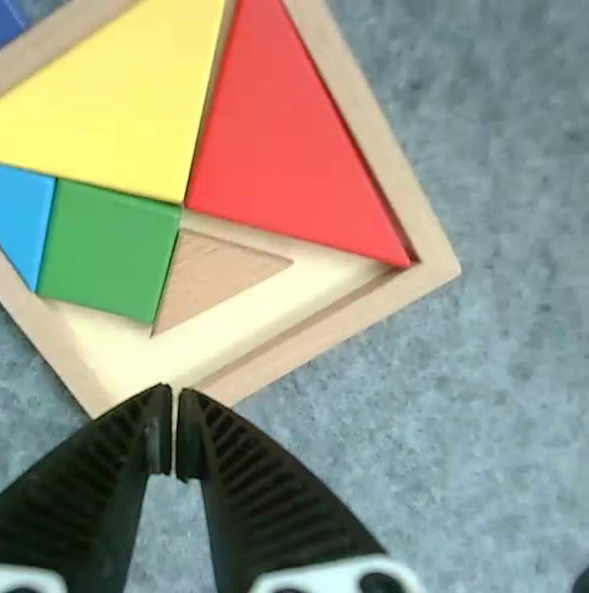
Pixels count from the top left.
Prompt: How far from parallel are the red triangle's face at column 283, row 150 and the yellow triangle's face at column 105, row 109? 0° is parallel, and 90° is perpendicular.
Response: 2°

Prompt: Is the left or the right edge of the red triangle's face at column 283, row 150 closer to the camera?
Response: The left edge

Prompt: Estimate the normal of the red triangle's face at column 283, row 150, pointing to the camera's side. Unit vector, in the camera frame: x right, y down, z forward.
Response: x=0.19, y=0.27, z=-0.94

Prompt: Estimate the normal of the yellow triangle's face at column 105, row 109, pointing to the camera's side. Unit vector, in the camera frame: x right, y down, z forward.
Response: x=0.17, y=0.25, z=-0.96

